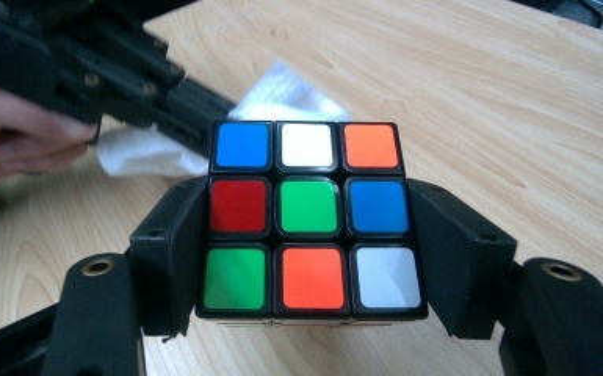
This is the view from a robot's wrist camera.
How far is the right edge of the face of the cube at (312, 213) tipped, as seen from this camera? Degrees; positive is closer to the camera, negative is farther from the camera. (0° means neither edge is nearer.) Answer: -7
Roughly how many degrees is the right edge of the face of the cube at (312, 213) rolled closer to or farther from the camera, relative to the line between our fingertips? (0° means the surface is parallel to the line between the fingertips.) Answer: 1° closer
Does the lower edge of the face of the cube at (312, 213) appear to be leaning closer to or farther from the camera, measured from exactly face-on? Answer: Closer
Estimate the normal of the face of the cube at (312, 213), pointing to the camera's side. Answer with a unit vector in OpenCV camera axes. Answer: [0.08, -0.41, -0.91]
